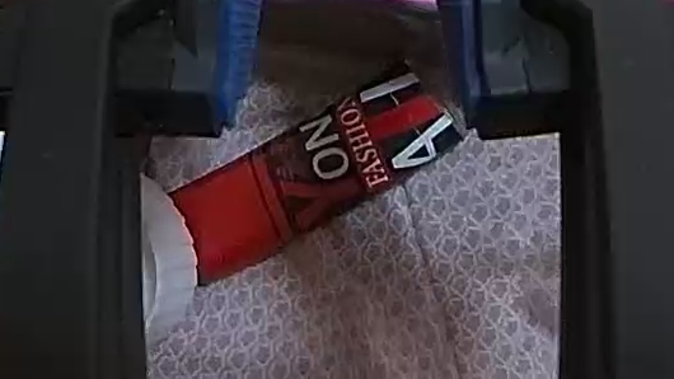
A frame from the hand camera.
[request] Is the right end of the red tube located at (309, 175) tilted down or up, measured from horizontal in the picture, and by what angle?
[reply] Up by 29°.
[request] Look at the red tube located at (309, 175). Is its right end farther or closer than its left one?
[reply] Closer.
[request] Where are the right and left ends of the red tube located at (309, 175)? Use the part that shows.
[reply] (440, 96) and (174, 244)
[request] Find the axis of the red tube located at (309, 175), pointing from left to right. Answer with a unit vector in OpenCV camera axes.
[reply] (0.83, -0.53, -0.17)
